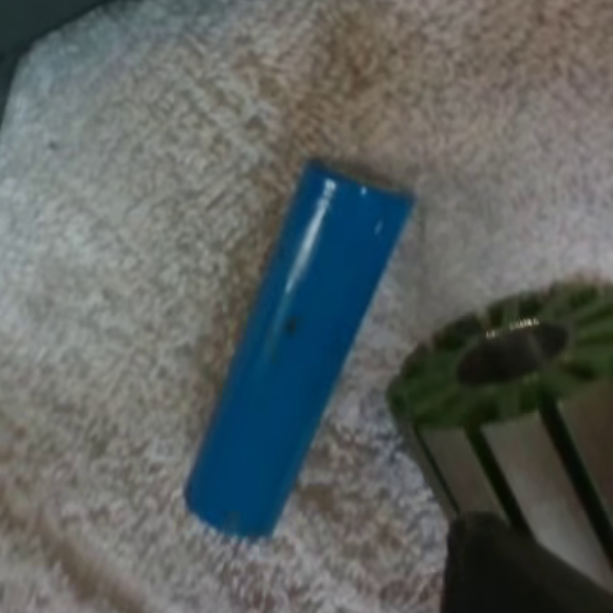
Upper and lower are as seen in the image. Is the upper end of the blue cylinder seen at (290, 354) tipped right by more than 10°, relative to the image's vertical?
yes
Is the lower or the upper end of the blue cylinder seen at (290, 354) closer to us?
upper
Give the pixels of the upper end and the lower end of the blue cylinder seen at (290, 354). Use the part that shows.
(360, 177) and (222, 531)
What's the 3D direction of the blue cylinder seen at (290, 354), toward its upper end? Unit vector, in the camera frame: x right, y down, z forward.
[0.34, -0.90, -0.28]
